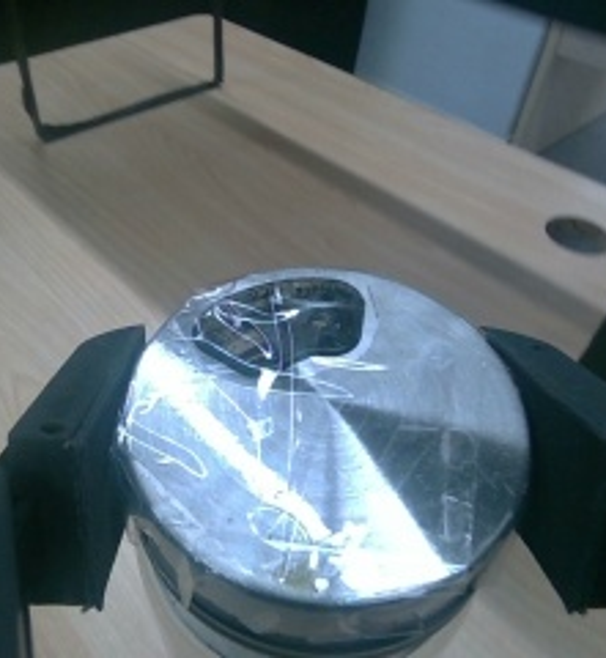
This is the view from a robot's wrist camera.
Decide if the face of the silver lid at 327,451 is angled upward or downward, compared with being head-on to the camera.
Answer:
Upward.
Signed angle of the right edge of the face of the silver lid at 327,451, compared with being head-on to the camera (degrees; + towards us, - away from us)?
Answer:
-7
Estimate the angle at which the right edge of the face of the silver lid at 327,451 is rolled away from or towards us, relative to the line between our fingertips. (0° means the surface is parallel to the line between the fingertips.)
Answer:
0 degrees.
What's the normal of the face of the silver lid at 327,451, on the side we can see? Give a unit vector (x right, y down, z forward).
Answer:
[0.07, -0.68, -0.73]
